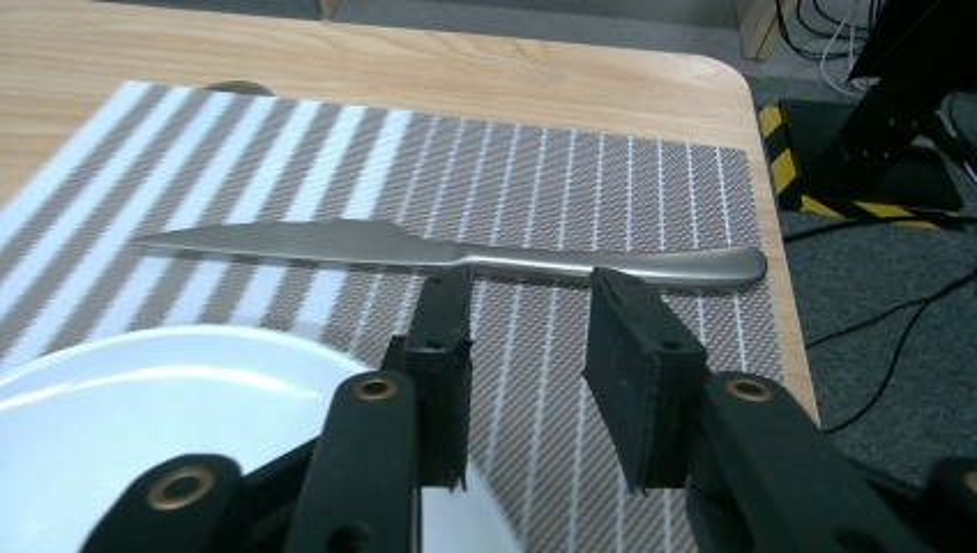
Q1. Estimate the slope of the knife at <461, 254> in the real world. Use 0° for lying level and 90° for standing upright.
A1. 1°

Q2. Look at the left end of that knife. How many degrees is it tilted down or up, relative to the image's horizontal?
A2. up by 4°

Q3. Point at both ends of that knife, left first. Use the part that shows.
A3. <137, 231> and <765, 275>

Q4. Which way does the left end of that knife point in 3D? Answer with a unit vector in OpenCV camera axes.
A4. x=-1.00, y=-0.07, z=0.02

